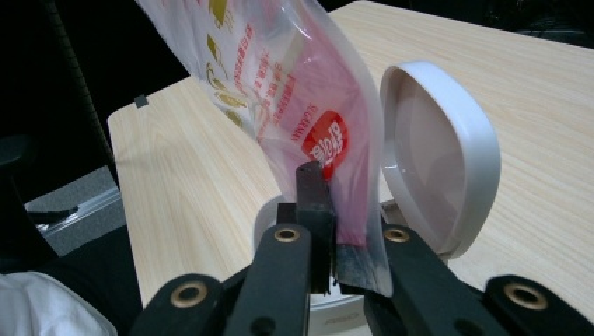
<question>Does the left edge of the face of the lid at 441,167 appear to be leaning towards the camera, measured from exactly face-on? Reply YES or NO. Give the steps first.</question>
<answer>Normal (right, down, forward): [-0.98, 0.18, 0.03]
Result: NO</answer>
